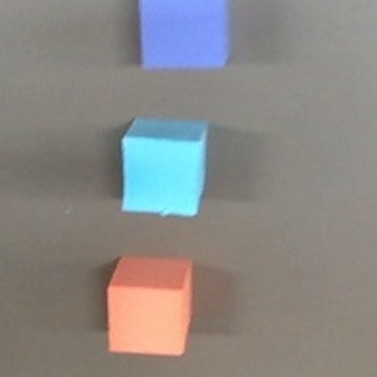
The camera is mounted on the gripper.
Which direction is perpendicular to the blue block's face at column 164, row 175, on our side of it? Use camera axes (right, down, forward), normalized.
x=-0.16, y=0.28, z=-0.95
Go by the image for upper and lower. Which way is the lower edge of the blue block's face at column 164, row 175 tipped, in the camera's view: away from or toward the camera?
away from the camera
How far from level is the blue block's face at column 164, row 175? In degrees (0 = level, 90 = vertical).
4°
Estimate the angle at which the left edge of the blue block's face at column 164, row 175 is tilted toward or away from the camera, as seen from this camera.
away from the camera by 12°
